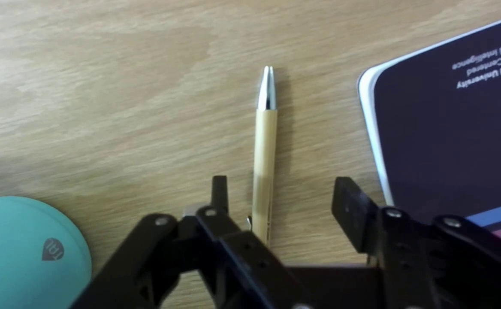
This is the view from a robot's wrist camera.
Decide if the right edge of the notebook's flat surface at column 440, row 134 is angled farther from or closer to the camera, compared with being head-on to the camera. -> Farther
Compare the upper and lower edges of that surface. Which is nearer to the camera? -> Upper
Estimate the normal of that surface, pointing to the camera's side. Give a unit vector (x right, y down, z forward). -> [0.07, 0.26, -0.96]
